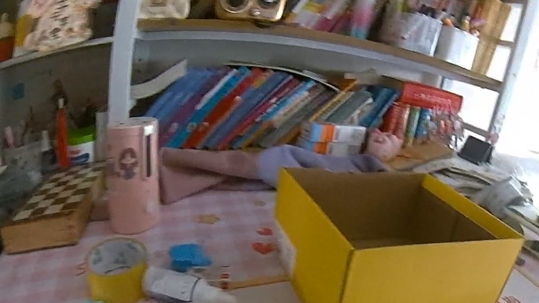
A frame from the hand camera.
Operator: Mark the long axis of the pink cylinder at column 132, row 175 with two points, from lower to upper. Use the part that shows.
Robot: column 136, row 233 and column 131, row 117
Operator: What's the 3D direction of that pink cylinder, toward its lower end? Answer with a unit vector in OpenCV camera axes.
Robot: (-0.09, 0.96, 0.26)
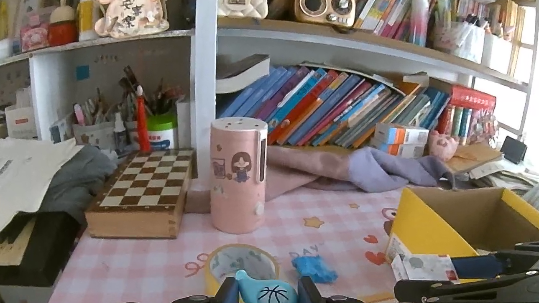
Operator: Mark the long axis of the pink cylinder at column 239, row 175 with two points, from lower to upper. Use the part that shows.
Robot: column 239, row 234 and column 239, row 117
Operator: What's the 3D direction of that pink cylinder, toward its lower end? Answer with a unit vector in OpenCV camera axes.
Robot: (-0.04, 0.94, 0.33)
